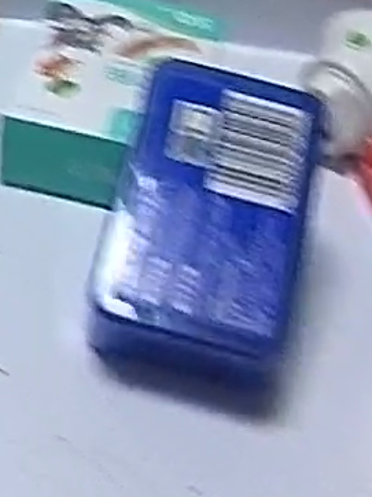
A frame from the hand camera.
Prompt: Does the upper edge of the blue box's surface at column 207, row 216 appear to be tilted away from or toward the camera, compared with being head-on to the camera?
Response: Away from the camera

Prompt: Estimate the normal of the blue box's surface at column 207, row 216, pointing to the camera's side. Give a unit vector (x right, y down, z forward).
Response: [0.10, -0.39, -0.91]

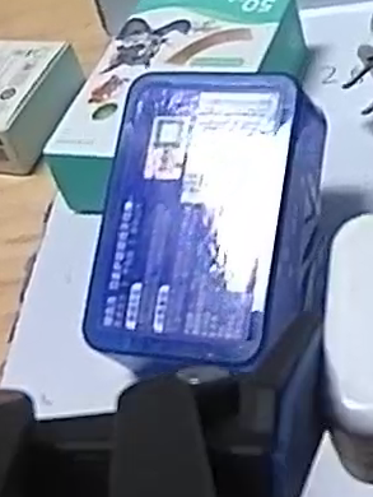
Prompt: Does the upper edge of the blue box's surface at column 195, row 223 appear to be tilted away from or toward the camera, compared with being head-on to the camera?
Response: Away from the camera

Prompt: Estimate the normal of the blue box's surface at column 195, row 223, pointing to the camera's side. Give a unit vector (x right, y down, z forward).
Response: [-0.38, -0.29, -0.88]

